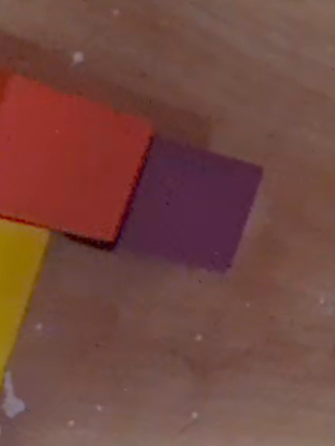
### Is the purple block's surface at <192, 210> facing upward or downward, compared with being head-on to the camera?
Down.

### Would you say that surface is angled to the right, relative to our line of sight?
Yes.

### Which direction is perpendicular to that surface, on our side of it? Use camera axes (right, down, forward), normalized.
x=0.86, y=0.26, z=-0.44

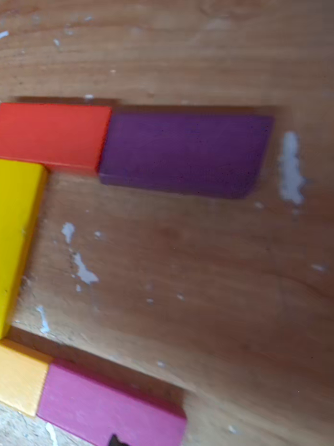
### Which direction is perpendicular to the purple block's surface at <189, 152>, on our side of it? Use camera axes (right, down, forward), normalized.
x=0.09, y=-0.12, z=-0.99

